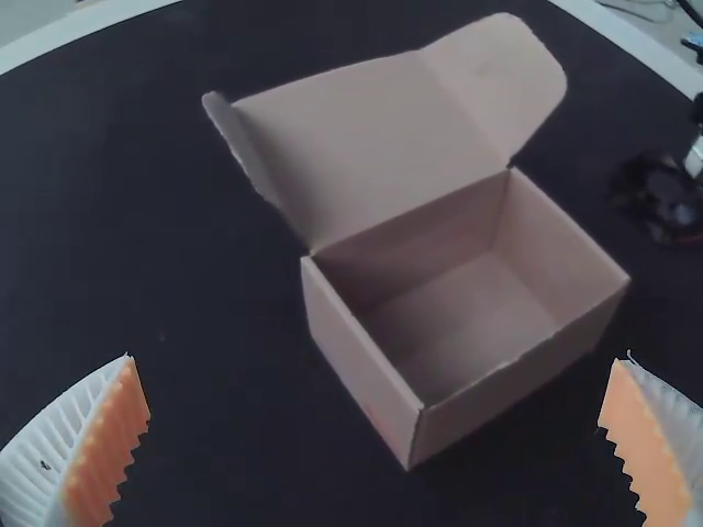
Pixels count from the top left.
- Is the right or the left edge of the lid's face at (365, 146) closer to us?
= left
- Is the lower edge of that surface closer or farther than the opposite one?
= closer
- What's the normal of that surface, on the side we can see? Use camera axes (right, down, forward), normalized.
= (0.16, -0.38, -0.91)
